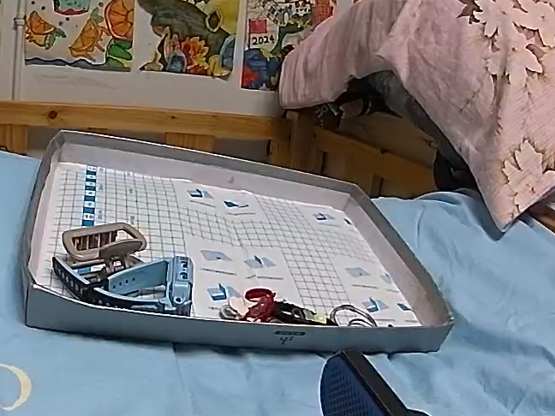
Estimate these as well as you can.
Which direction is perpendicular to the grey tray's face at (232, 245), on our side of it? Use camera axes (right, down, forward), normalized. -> [0.33, -0.83, -0.45]
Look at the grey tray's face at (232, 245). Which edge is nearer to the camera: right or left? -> Left
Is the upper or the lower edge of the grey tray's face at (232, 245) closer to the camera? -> Lower
